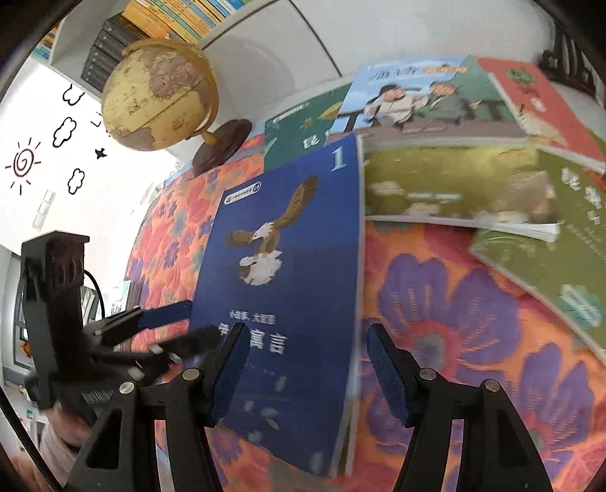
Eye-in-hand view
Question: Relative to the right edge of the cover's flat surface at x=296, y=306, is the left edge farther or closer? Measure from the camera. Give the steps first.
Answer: Normal (right, down, forward): (-0.57, -0.35, -0.74)
Result: farther

